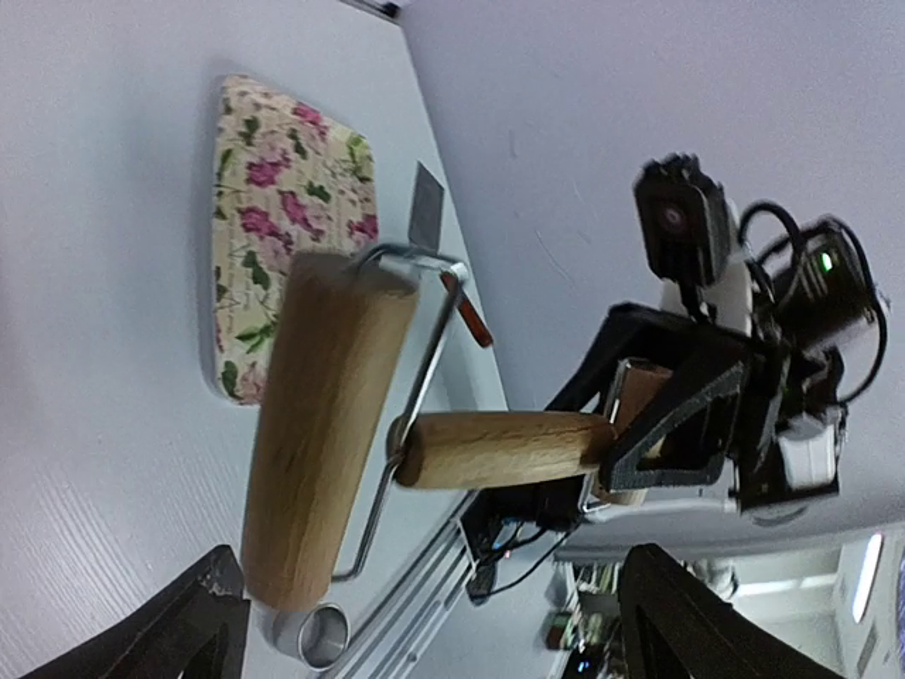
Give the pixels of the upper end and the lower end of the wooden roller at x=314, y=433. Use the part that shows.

x=360, y=261 and x=277, y=608

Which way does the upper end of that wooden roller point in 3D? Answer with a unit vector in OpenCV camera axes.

x=0.32, y=-0.91, z=-0.26

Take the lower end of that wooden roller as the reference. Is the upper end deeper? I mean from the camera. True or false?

False

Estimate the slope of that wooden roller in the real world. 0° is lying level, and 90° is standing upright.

32 degrees

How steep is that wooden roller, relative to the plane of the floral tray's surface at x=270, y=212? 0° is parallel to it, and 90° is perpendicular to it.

32 degrees

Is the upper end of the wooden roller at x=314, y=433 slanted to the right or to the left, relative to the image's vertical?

Right

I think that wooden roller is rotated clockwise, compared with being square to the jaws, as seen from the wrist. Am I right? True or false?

True

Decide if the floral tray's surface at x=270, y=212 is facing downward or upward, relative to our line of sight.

Up

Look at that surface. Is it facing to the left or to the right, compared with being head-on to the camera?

Right

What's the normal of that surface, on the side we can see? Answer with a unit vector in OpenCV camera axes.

x=0.86, y=-0.14, z=-0.48

